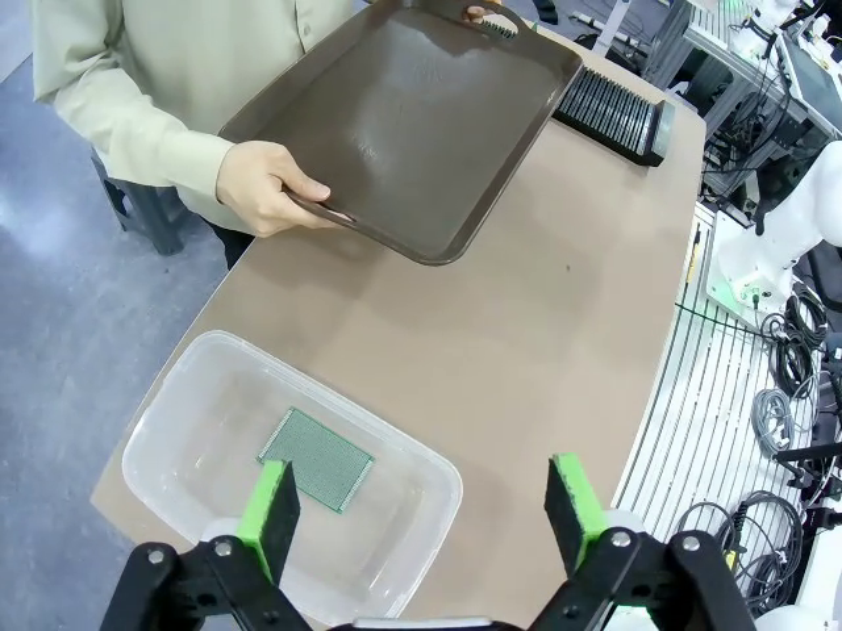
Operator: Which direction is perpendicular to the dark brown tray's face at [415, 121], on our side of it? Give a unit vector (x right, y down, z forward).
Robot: (0.01, -0.31, -0.95)
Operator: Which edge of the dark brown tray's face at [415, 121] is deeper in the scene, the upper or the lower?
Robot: the upper edge
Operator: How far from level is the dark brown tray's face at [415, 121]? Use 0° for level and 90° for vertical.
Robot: 7 degrees
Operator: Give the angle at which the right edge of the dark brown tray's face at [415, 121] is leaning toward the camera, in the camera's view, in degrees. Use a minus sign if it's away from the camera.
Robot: 0
